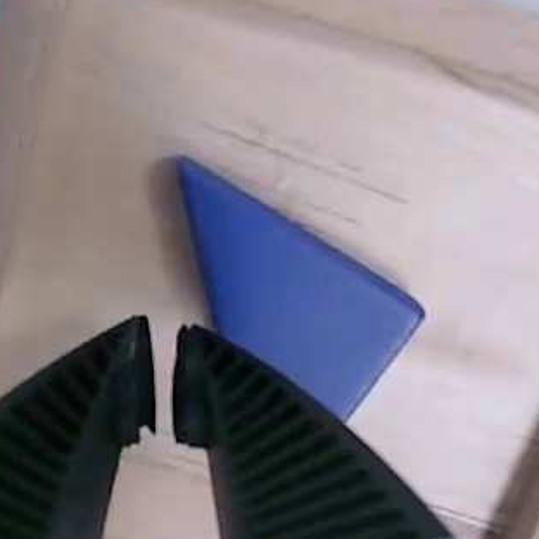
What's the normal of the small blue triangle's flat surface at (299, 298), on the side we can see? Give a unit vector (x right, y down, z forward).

(0.07, 0.28, -0.96)

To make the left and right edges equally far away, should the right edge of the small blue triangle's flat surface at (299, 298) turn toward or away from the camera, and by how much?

turn it 6° toward the camera

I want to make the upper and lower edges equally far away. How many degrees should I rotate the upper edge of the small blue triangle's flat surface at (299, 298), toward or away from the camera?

turn it 19° away from the camera

